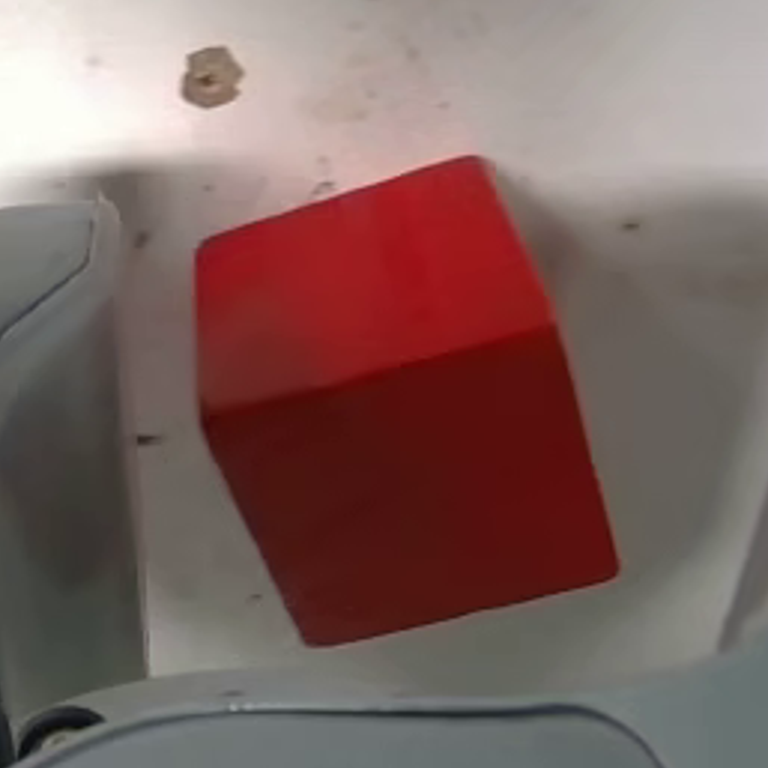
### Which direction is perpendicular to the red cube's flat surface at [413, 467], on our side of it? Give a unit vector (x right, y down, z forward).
(0.18, 0.53, -0.83)

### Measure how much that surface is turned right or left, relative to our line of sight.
14° right

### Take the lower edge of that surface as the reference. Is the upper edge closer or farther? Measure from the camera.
closer

